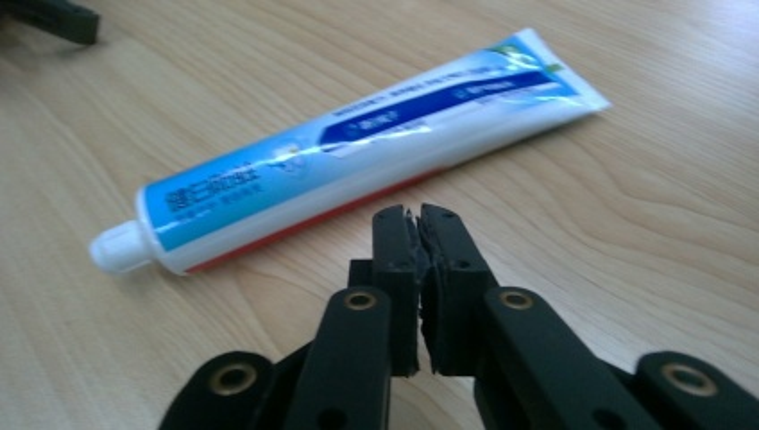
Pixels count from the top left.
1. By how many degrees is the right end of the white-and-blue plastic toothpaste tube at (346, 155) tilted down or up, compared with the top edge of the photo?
up by 23 deg
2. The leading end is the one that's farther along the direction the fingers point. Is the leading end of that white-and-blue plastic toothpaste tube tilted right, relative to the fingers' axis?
yes
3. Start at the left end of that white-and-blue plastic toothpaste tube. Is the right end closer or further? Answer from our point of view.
further
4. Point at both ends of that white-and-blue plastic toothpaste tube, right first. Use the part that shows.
(593, 51) and (95, 263)
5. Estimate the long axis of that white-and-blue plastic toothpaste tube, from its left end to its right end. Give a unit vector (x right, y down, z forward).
[0.89, -0.42, 0.21]
